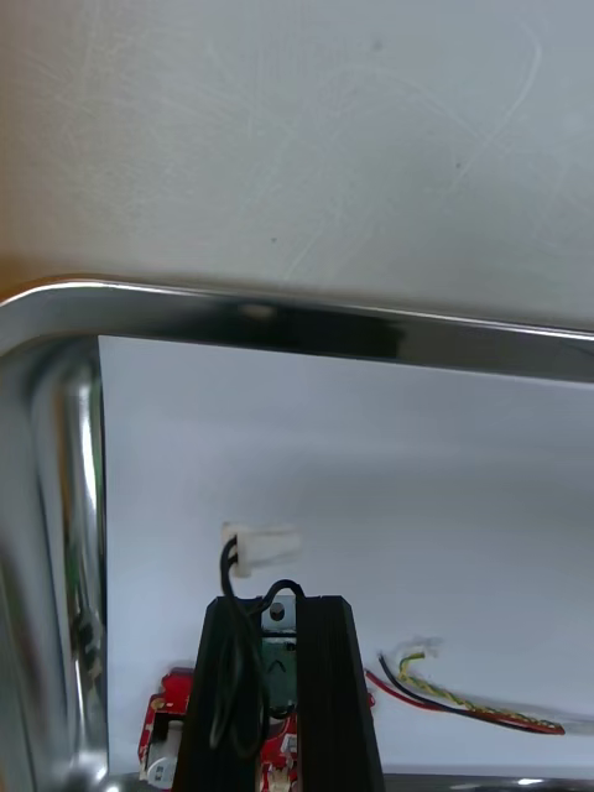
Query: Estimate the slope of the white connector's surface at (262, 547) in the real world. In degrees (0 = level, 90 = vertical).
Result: 1°
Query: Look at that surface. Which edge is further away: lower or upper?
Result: The lower edge
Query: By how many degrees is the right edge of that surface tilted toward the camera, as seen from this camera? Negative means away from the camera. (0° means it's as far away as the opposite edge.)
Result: -3
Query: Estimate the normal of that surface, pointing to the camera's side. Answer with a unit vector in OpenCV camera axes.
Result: x=0.10, y=0.43, z=-0.90
